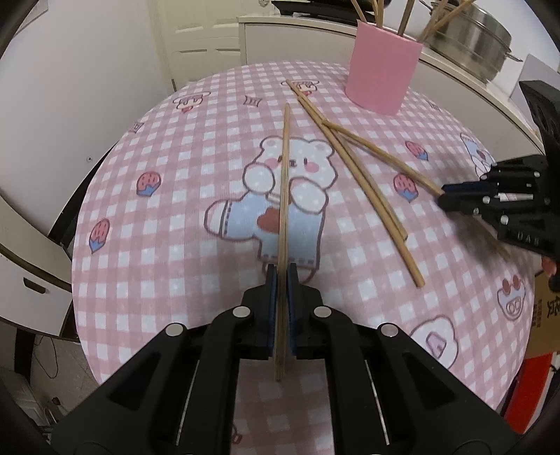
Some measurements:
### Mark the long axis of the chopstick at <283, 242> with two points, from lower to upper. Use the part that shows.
<280, 381> and <286, 103>

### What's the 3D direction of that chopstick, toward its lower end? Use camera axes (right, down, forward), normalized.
[-0.03, 0.88, -0.48]

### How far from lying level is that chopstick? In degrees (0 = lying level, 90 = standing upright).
1°

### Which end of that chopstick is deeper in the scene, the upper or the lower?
the upper end

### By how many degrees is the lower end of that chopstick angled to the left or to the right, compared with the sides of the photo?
to the left by 1°

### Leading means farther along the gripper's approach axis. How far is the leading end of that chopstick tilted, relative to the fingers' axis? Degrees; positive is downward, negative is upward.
-43

